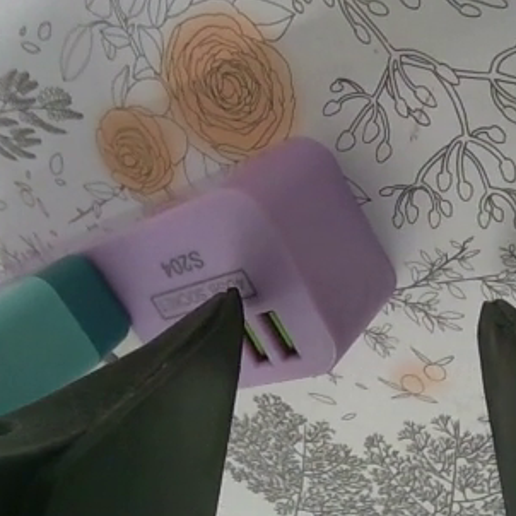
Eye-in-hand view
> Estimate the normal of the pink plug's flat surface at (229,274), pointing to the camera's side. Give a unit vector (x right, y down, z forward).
(-0.52, 0.47, -0.71)
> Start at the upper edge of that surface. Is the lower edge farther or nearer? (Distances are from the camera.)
Farther
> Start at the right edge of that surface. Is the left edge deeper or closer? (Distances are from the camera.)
Deeper
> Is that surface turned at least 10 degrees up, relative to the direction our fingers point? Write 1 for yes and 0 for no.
1
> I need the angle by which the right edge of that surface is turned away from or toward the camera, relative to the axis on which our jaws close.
Toward the camera by 23 degrees
